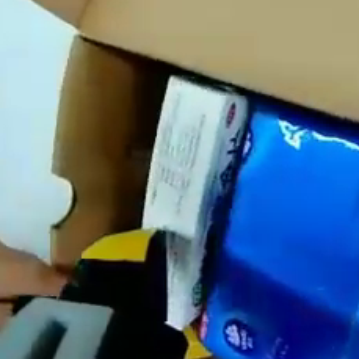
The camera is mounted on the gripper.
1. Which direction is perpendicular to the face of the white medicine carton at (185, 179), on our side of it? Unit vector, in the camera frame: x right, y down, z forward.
[-0.60, 0.14, -0.78]
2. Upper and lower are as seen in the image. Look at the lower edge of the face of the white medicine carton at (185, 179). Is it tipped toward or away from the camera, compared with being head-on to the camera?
away
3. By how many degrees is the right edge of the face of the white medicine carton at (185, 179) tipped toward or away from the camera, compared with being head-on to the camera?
toward by 37°
